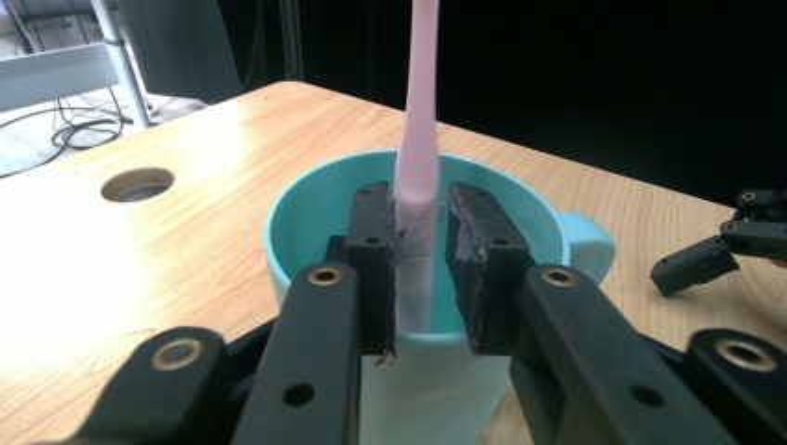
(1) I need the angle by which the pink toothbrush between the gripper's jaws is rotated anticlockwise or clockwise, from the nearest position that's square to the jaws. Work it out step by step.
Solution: Ends: upper (x=425, y=0); lower (x=412, y=331)
Axis, lower to upper (right, down, forward): x=0.02, y=-0.96, z=-0.27
Fingers: x=0.00, y=-0.30, z=0.95
Result: 1 degree clockwise
